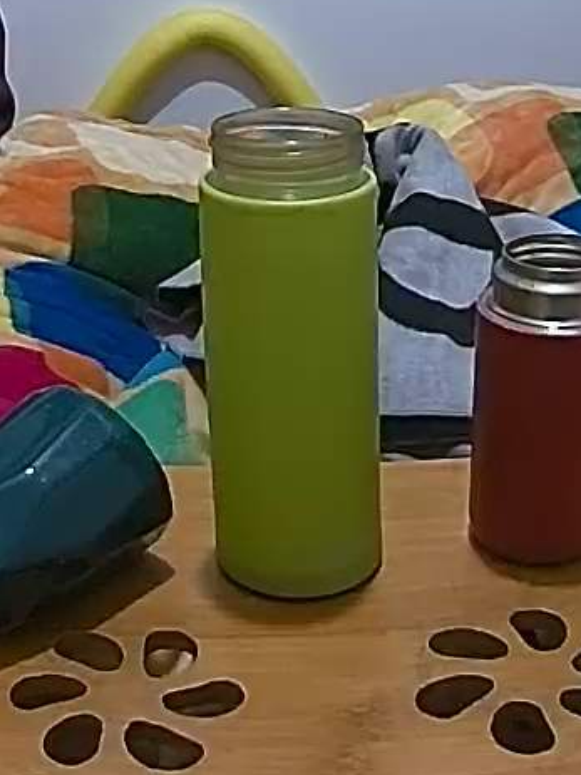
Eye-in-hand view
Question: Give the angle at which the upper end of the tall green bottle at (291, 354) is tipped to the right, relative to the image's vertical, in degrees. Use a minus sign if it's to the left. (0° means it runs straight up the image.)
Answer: 0

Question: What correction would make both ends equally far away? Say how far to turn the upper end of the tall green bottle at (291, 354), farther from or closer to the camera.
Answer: Turn it farther from the camera by 25°.

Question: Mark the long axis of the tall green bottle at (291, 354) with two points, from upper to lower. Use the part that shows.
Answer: (293, 109) and (293, 597)

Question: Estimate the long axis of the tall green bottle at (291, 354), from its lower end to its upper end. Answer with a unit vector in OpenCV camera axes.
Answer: (0.00, -0.90, -0.43)

